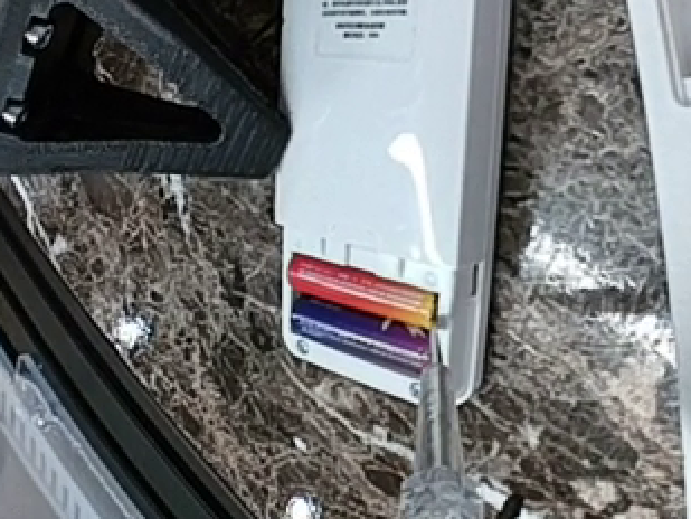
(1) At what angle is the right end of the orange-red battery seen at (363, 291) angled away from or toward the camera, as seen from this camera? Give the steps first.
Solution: Ends: right (438, 312); left (289, 269)
Axis, left to right (right, down, forward): (0.76, 0.20, -0.62)
Result: 37° toward the camera
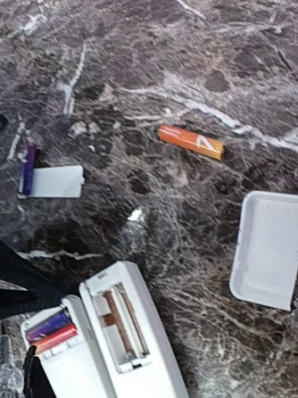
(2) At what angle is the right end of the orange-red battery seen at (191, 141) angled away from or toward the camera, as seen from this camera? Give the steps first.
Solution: Ends: right (223, 152); left (159, 131)
Axis, left to right (right, down, forward): (0.82, 0.37, -0.43)
Result: 22° toward the camera
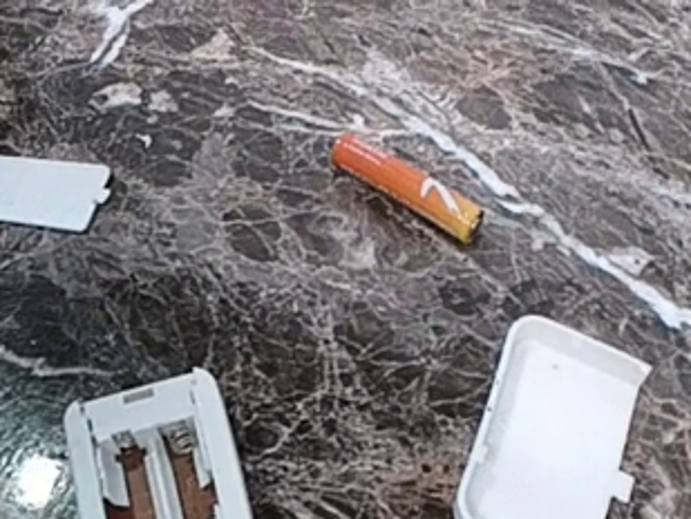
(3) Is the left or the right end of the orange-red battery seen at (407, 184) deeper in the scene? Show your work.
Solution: Ends: left (335, 144); right (477, 227)
Axis, right to left (right, down, forward): (-0.81, -0.49, 0.32)
Result: the left end
